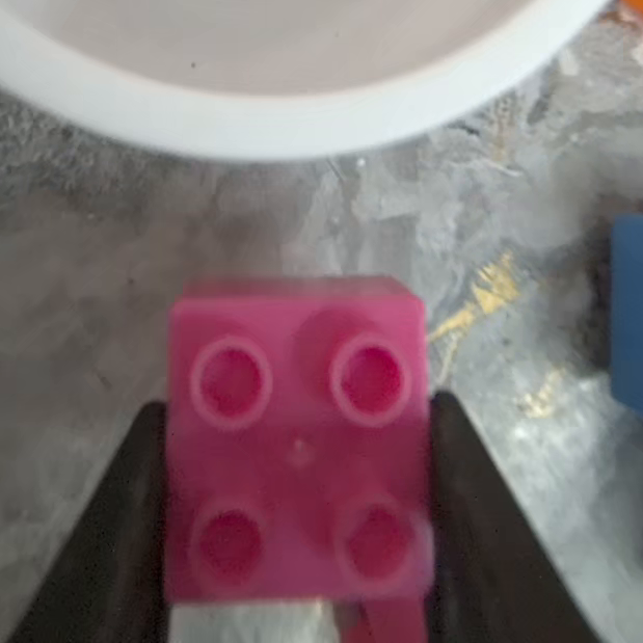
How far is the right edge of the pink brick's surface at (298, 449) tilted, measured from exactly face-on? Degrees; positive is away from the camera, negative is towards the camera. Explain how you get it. Normal (right, down, forward): x=0.06, y=0.17, z=-0.98
Result: 2
